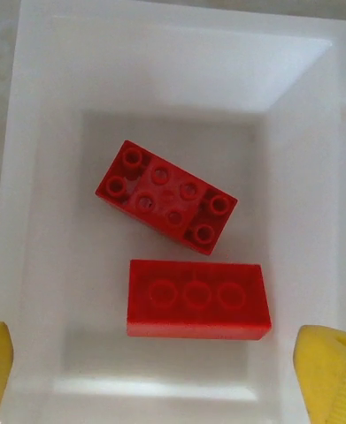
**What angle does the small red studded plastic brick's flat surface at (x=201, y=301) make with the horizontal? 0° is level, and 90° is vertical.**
8°

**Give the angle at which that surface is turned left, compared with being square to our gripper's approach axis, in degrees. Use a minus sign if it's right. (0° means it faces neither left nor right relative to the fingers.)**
-1

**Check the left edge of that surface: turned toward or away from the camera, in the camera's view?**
Toward the camera

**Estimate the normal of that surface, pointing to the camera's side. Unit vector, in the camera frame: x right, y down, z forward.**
[0.08, -0.25, -0.97]

